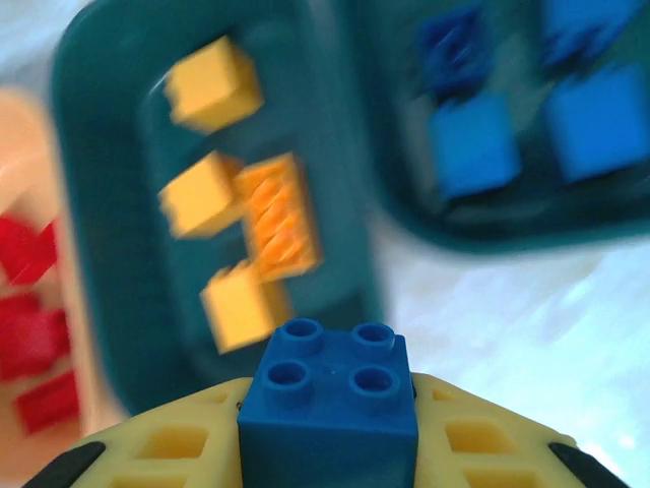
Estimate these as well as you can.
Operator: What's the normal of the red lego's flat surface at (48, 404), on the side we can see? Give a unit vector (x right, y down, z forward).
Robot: x=-0.22, y=0.07, z=-0.97
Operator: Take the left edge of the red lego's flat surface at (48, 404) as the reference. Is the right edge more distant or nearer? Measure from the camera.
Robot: nearer
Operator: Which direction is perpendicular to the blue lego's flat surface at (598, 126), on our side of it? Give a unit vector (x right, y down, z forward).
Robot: x=-0.30, y=0.00, z=-0.95
